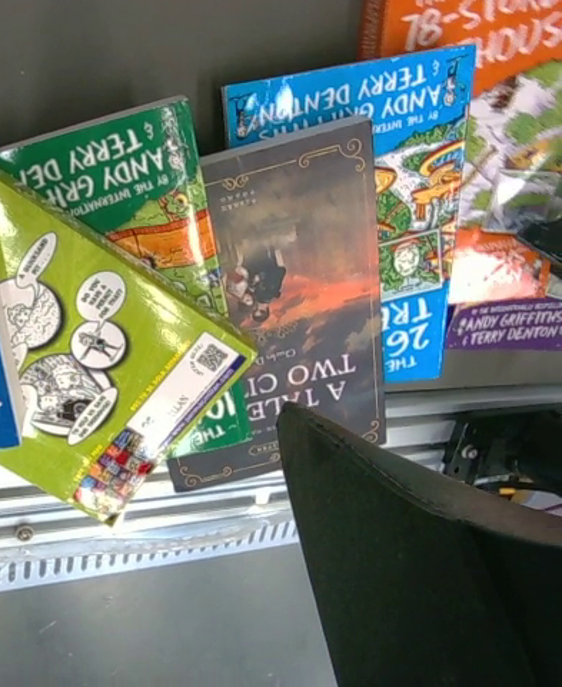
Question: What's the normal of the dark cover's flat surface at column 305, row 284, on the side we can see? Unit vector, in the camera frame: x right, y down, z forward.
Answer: (0.27, 0.48, -0.83)

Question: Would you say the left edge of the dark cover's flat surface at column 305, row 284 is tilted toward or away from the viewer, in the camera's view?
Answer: toward

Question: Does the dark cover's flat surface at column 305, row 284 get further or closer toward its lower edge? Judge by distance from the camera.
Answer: further

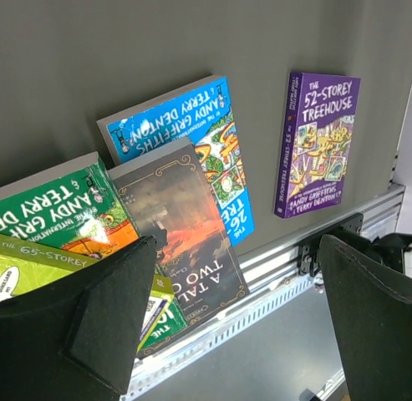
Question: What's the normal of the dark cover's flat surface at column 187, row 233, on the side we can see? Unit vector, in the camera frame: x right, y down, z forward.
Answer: (0.36, 0.46, -0.81)

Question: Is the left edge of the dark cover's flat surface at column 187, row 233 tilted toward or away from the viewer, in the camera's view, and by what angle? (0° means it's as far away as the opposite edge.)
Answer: toward by 22 degrees

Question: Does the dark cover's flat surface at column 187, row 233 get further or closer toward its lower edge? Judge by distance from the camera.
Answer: further

